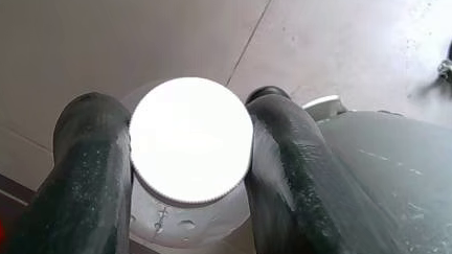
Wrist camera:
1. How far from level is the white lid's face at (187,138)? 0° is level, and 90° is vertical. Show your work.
Normal (right, down, forward): (0.14, -0.37, -0.92)
Up: (-0.03, 0.23, -0.97)
Result: 37°.
